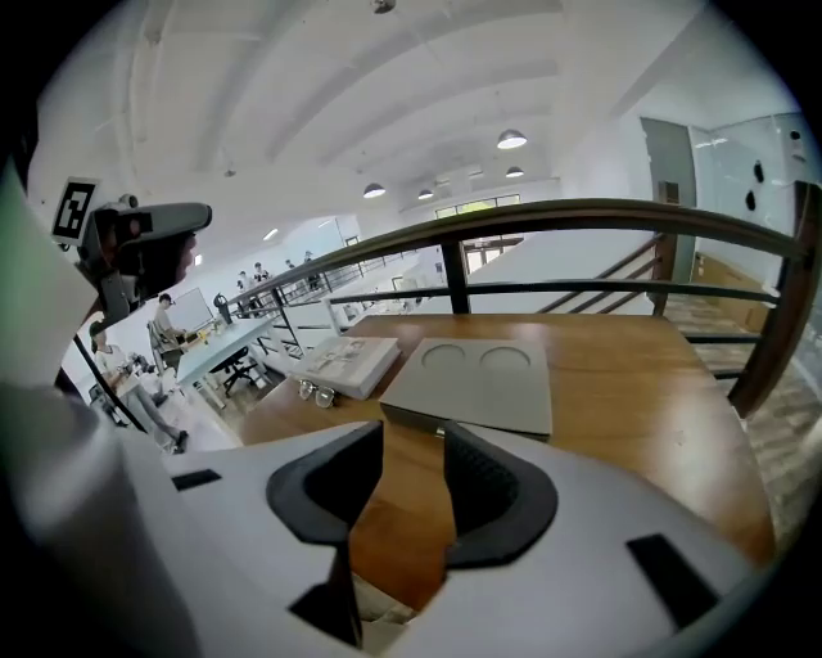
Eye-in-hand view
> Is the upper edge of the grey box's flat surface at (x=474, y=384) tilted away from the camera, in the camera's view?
yes
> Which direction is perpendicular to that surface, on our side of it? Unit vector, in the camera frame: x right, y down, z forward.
(-0.26, -0.85, -0.46)
